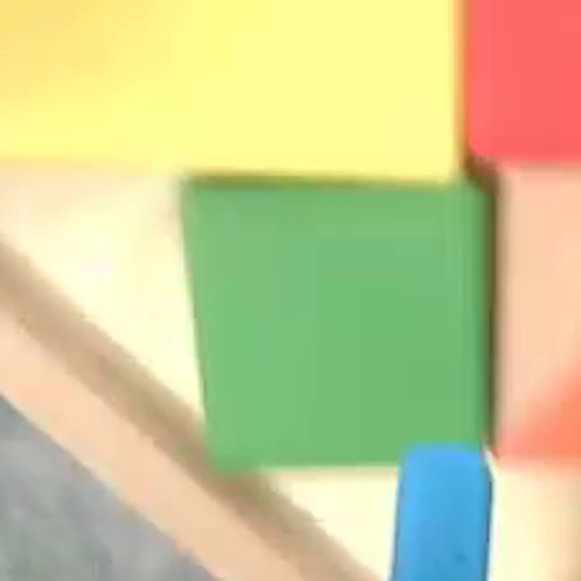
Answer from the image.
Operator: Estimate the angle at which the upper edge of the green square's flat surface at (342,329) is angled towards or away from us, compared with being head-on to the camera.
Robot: Towards by 14 degrees.
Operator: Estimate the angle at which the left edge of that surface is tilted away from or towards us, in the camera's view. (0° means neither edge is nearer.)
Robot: Away by 8 degrees.
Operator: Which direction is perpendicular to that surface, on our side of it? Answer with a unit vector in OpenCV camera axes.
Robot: (-0.18, 0.21, -0.96)
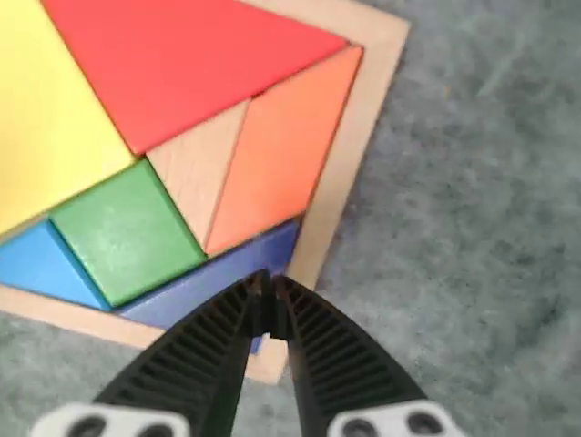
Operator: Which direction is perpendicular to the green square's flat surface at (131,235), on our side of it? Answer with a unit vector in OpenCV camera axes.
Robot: (-0.06, 0.24, -0.97)
